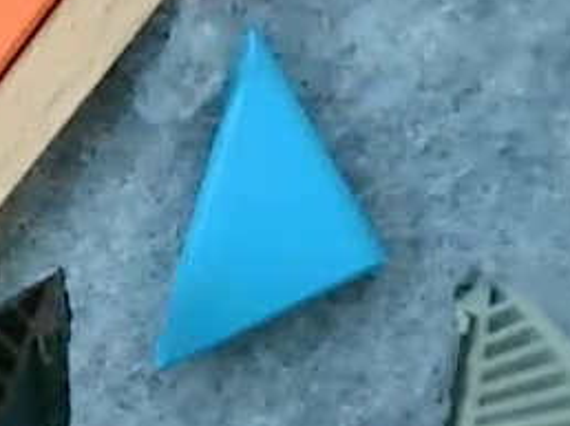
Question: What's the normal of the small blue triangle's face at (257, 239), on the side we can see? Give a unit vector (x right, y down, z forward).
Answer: [0.02, 0.28, -0.96]

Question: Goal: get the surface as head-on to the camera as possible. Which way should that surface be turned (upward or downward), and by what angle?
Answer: Turn it 18 degrees up

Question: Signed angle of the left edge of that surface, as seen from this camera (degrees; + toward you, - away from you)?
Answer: 0

